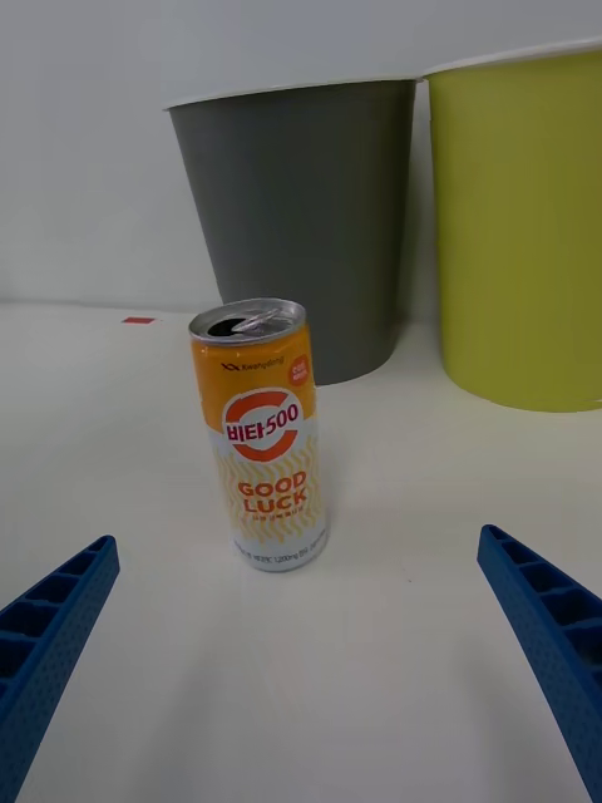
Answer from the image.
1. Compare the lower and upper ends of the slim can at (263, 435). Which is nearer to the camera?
The upper end
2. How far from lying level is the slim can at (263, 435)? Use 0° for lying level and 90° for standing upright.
89°
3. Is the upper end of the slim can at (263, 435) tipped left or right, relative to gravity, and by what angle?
Right by 1°
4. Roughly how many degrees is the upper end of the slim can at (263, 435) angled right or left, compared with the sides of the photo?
Left by 7°
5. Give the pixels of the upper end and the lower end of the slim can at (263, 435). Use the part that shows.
(246, 301) and (280, 572)
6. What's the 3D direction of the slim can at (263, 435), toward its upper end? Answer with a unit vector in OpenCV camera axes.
(-0.07, -0.88, -0.47)
